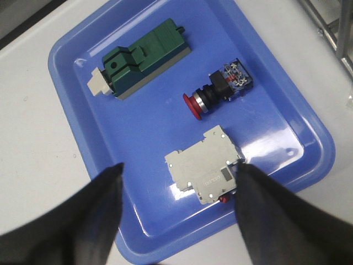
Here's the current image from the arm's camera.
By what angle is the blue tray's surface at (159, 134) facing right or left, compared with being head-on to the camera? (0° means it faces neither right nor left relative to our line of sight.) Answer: Left by 23°
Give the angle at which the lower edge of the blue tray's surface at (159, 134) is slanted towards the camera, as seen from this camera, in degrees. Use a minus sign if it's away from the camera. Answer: 8
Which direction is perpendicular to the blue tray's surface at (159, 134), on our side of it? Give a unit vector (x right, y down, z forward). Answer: (-0.33, -0.13, -0.94)
